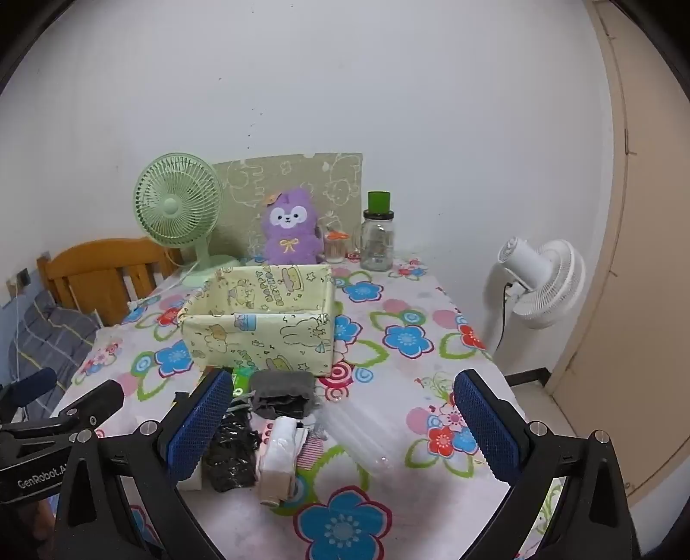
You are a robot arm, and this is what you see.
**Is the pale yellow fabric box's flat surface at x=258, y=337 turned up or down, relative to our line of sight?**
Down.

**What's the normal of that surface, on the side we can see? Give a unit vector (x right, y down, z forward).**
(0.05, 0.42, -0.91)

